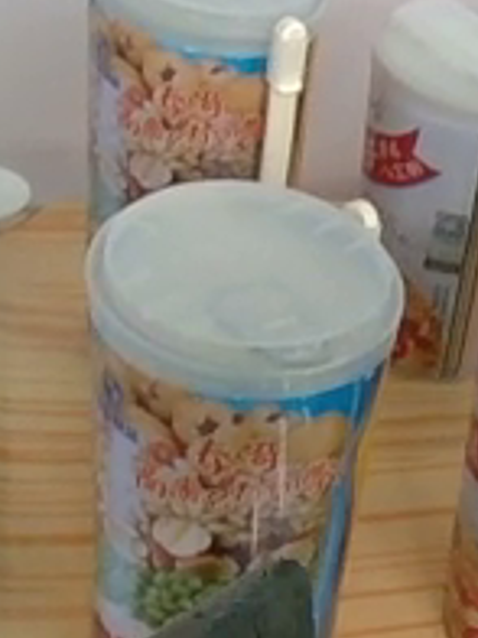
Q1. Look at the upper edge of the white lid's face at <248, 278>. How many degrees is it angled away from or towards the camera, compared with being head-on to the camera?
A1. 54 degrees away from the camera.

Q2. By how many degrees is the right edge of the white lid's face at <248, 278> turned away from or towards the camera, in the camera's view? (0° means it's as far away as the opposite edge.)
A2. 8 degrees away from the camera.

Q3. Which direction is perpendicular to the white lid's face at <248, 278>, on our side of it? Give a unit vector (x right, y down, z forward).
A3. x=0.07, y=-0.79, z=-0.61

